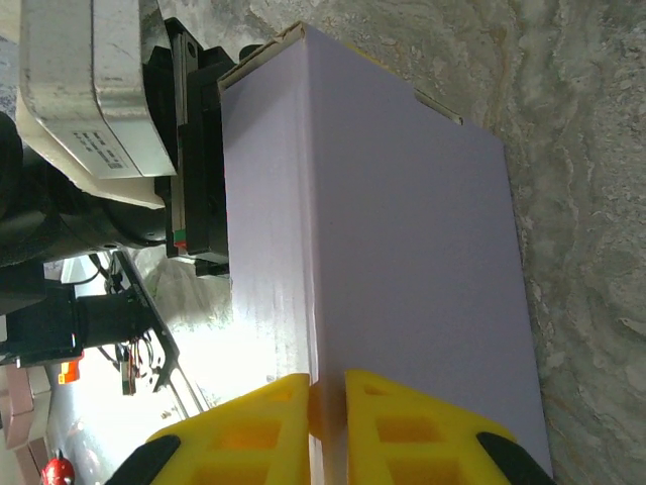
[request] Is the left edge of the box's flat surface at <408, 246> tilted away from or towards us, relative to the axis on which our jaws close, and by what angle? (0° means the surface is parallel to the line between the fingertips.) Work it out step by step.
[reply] Normal (right, down, forward): x=0.69, y=-0.14, z=-0.71
Line between the fingertips: x=1.00, y=-0.02, z=-0.01
Result: towards us by 44 degrees
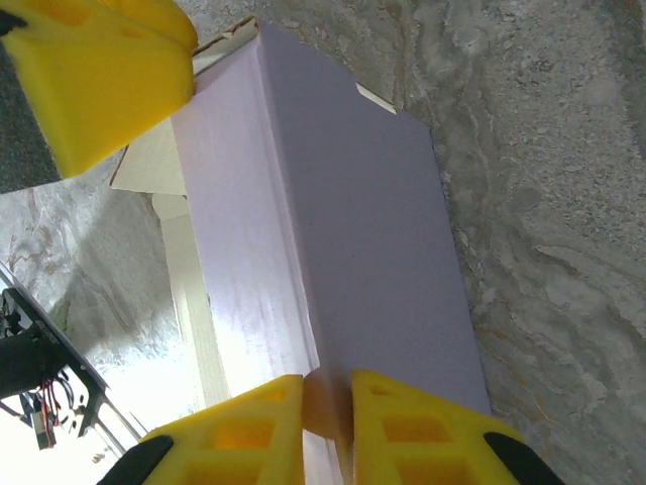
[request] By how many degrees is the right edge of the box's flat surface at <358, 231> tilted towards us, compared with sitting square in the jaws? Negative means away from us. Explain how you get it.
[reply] Normal (right, down, forward): x=0.83, y=-0.19, z=-0.53
Line between the fingertips: x=1.00, y=-0.02, z=-0.01
Result: -57
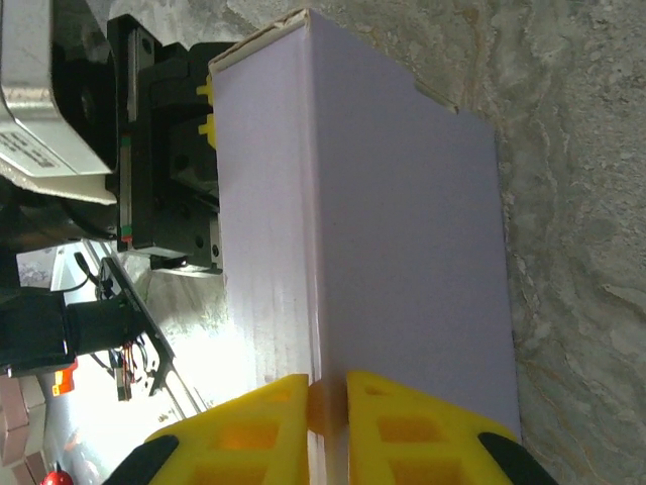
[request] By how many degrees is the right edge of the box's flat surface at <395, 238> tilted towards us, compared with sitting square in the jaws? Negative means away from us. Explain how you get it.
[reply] Normal (right, down, forward): x=0.75, y=-0.07, z=-0.66
Line between the fingertips: x=1.00, y=-0.02, z=-0.01
Result: -49
